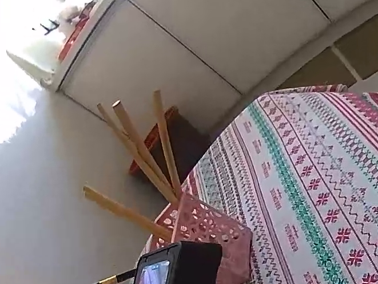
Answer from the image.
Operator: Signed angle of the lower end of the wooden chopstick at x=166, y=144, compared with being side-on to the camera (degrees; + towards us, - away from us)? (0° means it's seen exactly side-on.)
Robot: -7
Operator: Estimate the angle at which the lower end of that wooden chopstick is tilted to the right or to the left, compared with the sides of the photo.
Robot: 11° right
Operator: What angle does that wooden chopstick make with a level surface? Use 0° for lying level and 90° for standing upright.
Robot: 49°
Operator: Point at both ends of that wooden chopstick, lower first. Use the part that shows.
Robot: x=178, y=197 and x=157, y=90
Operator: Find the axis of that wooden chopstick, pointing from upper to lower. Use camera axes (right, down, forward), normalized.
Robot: [0.25, 0.96, 0.13]
